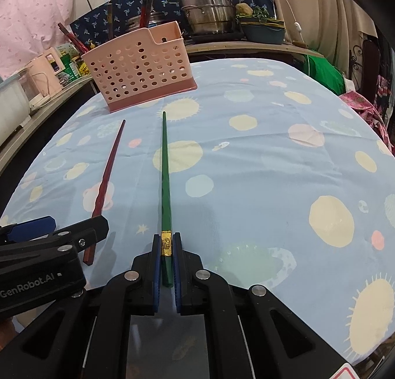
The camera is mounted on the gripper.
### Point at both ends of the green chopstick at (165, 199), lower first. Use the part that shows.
(167, 287) and (164, 111)

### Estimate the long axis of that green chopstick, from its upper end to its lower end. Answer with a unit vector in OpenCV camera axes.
[0.13, 0.72, -0.69]

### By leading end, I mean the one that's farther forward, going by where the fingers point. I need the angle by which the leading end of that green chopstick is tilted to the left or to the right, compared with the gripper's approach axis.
left by 2°

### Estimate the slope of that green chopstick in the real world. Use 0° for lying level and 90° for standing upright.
4°

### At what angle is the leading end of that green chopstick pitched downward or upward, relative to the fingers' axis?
up by 33°

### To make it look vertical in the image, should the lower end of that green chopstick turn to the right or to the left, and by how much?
turn it left by 1°

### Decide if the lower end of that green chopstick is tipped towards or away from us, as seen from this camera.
towards

